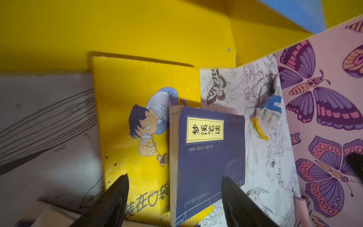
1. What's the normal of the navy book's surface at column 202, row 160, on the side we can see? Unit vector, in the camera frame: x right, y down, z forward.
(0.68, -0.06, -0.73)
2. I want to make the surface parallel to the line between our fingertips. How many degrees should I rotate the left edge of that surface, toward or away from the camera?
turn it 39 degrees away from the camera
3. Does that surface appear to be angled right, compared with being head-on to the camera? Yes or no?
yes
